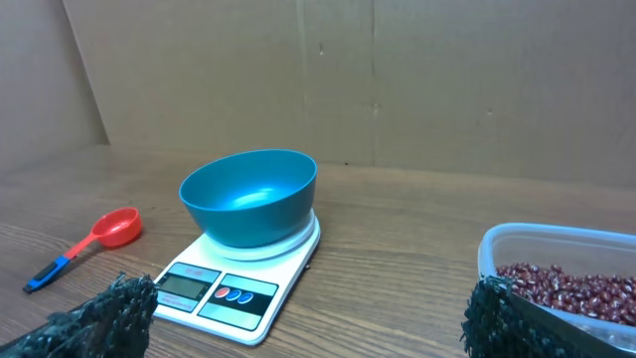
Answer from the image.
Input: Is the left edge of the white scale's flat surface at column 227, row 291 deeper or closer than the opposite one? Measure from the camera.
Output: Deeper.
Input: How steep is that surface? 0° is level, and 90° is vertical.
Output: 7 degrees.
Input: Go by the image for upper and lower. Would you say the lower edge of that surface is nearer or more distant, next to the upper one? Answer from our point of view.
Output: Nearer.
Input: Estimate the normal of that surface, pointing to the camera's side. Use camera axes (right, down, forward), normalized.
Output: [-0.12, -0.84, -0.52]
